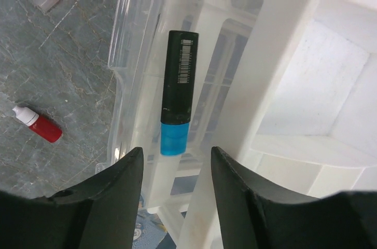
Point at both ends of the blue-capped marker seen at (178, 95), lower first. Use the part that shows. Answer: (171, 156) and (185, 31)
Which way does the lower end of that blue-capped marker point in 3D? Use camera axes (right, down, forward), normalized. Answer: [-0.12, 0.91, 0.39]
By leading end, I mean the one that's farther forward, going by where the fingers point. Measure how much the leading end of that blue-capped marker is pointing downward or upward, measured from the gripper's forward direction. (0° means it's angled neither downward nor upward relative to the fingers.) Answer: 63° up
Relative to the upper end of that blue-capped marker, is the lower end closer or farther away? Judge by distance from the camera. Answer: farther away
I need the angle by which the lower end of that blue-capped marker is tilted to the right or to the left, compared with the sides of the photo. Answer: 6° left
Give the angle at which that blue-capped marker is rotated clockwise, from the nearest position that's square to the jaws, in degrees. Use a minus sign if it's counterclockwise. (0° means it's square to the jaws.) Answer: 7
